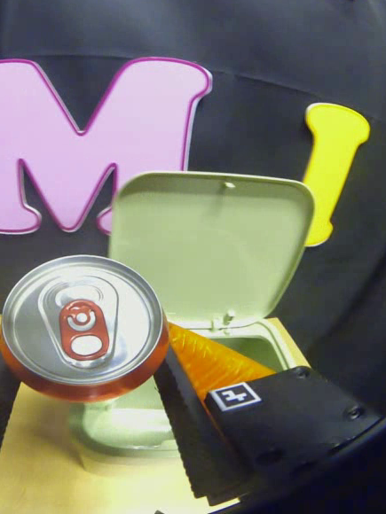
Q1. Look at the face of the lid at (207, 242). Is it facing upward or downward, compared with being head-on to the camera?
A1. downward

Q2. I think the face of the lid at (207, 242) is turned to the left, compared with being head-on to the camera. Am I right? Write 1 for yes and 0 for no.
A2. 0

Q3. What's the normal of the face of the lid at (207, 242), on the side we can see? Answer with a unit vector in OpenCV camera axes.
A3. (0.17, 0.48, -0.86)

